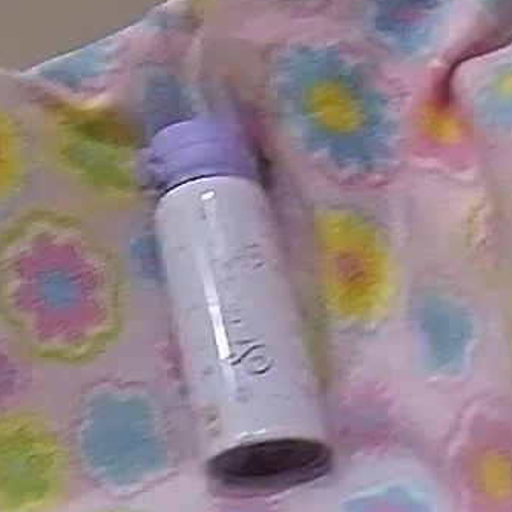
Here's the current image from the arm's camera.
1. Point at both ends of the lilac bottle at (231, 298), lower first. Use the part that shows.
(275, 485) and (180, 114)
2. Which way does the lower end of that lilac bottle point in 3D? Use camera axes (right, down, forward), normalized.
(0.21, 0.85, -0.49)
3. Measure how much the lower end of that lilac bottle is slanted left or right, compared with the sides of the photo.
14 deg right
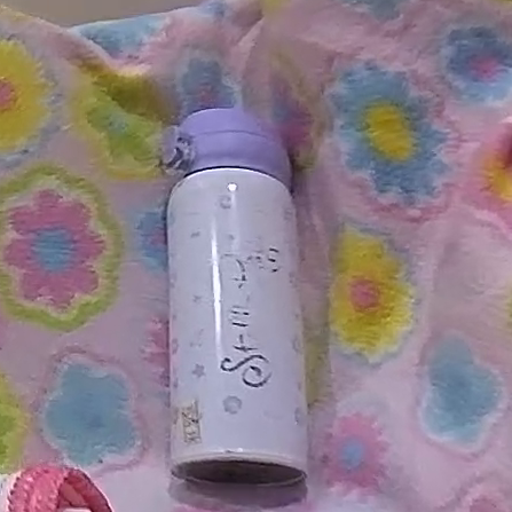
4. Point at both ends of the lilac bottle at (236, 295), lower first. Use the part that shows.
(243, 484) and (222, 109)
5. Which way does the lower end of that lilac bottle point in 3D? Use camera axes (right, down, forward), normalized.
(0.03, 0.88, -0.47)
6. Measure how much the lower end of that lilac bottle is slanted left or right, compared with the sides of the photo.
3 deg right
